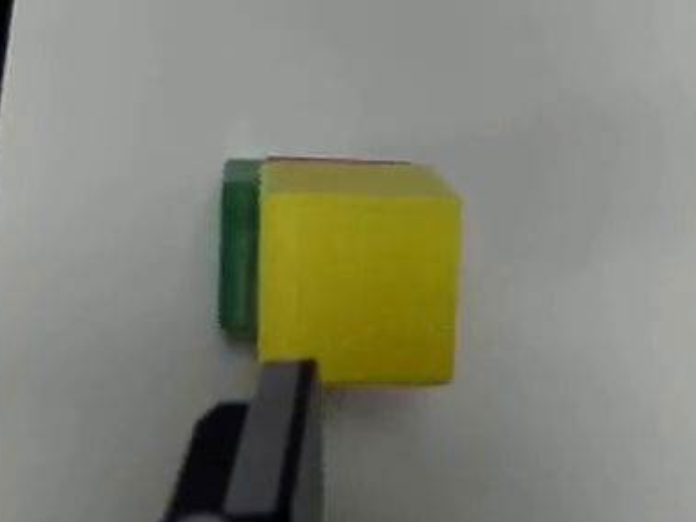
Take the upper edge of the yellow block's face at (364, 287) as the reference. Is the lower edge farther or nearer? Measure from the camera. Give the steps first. Normal (right, down, forward): x=0.07, y=0.20, z=-0.98
Result: farther
